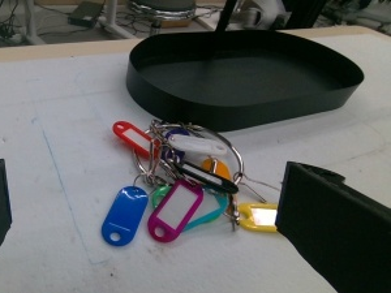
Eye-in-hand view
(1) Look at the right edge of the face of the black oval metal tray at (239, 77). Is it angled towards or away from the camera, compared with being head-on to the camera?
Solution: away
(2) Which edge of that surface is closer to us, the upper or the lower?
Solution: lower
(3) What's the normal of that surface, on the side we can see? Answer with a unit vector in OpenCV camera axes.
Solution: x=0.30, y=-0.71, z=-0.64
